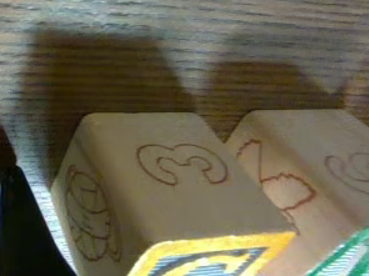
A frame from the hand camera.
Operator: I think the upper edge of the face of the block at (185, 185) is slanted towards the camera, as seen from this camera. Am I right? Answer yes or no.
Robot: no
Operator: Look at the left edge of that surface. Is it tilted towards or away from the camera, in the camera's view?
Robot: towards
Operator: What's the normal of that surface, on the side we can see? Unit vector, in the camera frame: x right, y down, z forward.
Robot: (0.38, -0.70, -0.61)
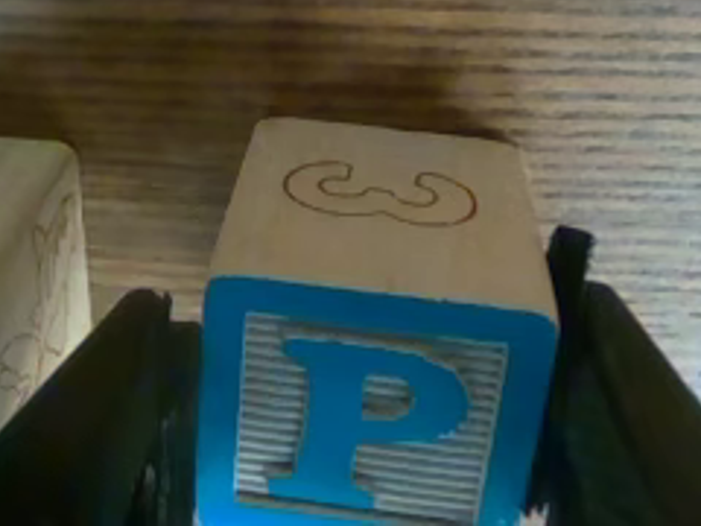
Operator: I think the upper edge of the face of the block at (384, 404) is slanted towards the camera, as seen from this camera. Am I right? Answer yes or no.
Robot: yes
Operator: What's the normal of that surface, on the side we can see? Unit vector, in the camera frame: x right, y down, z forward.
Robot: (-0.06, 0.50, -0.87)
